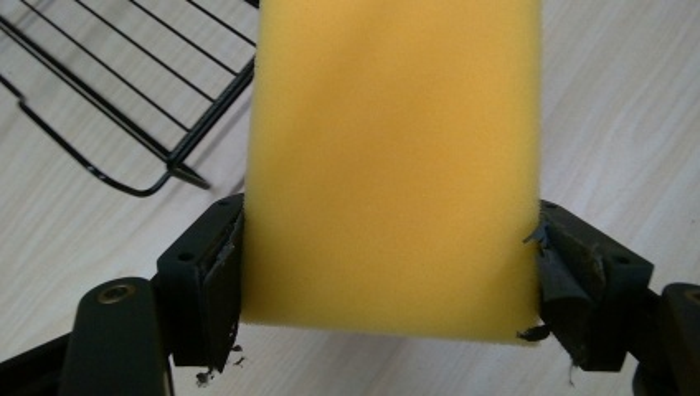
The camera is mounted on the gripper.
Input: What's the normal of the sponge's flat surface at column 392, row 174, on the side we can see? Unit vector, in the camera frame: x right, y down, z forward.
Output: (-0.04, -0.03, -1.00)
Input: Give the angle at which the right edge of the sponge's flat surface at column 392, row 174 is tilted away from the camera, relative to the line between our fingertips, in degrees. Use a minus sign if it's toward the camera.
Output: -2
